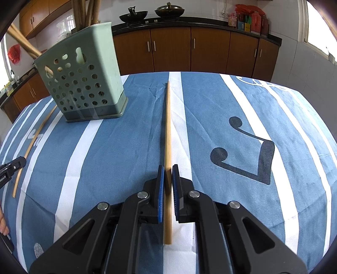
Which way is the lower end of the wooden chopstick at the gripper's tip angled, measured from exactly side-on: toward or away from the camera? Toward.
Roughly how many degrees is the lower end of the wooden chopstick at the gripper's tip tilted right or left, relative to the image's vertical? 0 degrees.
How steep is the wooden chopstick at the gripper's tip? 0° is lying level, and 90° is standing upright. 0 degrees.
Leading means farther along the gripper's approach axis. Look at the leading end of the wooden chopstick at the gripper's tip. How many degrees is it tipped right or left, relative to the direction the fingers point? 0 degrees.
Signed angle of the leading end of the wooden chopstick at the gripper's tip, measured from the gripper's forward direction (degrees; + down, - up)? -35
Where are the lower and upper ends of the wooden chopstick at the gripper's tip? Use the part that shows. (167, 244) and (168, 81)
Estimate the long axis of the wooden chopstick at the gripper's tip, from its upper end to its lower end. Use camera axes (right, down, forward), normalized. x=0.00, y=0.77, z=-0.64
